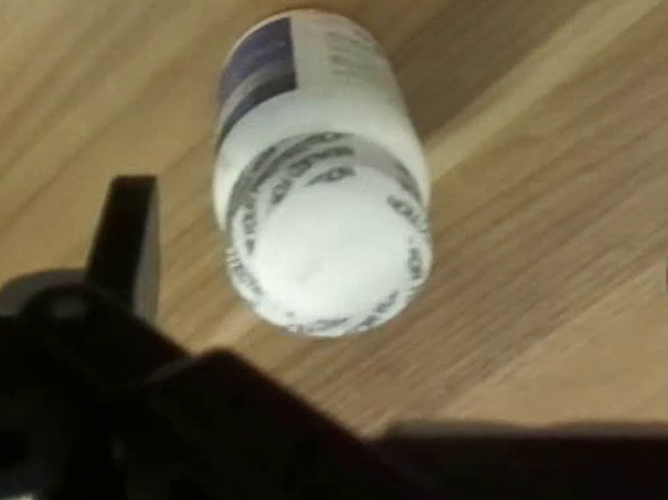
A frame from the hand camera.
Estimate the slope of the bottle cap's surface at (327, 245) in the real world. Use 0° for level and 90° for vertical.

1 degree

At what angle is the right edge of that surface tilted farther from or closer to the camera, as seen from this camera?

farther by 4 degrees

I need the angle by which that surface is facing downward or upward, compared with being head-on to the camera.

down by 33 degrees

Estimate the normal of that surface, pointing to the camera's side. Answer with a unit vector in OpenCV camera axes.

[0.06, 0.54, -0.84]

